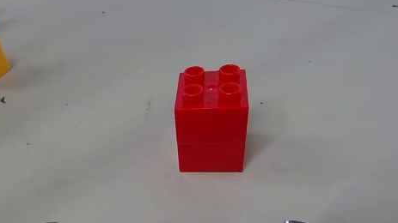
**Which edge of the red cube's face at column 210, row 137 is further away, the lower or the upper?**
The lower edge

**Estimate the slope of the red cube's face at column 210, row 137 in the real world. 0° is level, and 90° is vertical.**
86 degrees

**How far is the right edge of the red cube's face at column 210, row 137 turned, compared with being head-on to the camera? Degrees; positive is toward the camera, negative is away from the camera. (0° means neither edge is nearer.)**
-2

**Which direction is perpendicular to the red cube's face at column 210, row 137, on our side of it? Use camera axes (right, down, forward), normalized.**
[0.00, 0.52, -0.86]

